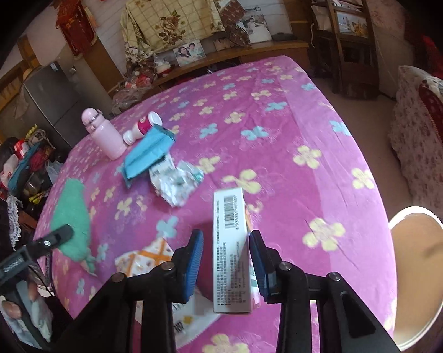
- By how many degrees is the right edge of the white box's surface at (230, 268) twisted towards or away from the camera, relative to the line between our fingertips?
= 11 degrees towards
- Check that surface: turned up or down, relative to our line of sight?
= up
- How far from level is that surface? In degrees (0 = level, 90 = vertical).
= 7 degrees
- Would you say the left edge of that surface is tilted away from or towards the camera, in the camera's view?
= away
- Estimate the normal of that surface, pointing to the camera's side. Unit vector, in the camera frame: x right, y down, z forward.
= x=-0.21, y=-0.62, z=-0.76
